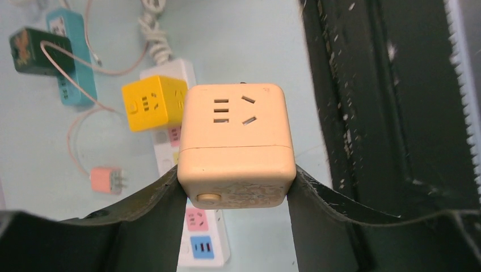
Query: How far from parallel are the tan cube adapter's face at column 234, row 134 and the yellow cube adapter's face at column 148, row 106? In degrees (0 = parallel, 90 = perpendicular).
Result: 39 degrees
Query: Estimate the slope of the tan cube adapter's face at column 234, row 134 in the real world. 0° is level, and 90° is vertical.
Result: 39 degrees
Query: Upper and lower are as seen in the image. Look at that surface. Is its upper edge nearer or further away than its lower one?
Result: Further away
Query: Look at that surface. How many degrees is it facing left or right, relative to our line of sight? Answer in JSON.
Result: {"direction": "left", "degrees": 1}
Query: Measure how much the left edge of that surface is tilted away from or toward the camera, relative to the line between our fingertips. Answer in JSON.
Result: {"direction": "toward", "degrees": 1}
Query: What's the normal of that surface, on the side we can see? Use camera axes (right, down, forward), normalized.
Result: x=0.00, y=-0.49, z=-0.87
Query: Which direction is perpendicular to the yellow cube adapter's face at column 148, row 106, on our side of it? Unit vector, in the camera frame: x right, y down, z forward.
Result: x=-0.33, y=0.09, z=-0.94
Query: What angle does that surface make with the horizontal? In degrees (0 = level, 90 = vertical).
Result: 1 degree
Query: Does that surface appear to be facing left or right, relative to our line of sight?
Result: Left
